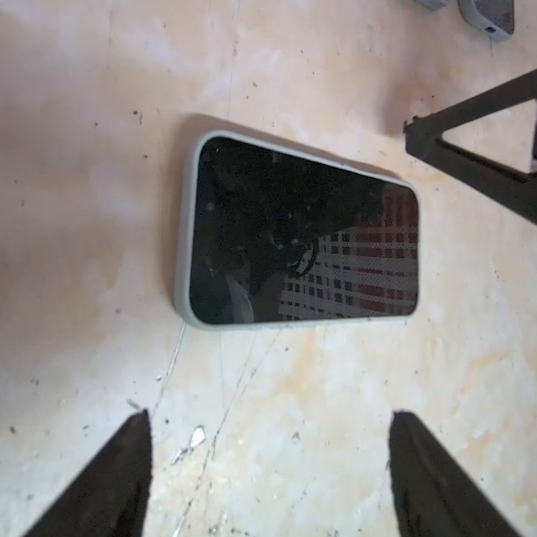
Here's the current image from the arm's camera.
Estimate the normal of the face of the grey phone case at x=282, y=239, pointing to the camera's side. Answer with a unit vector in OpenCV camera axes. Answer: x=0.58, y=0.05, z=-0.81
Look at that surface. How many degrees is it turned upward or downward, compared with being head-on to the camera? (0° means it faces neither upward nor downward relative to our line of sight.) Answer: 0°
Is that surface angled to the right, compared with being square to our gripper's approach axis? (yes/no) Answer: yes
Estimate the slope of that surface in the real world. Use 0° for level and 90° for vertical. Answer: 1°
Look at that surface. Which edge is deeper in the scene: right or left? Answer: right
